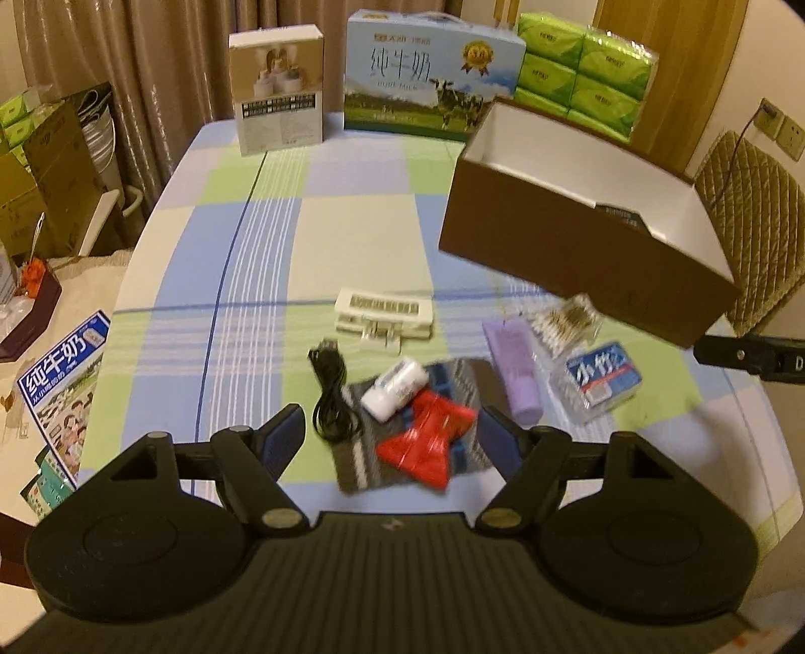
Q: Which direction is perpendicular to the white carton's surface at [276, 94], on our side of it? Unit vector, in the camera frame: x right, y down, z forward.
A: (0.35, 0.78, -0.51)
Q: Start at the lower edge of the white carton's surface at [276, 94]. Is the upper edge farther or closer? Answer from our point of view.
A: Closer.
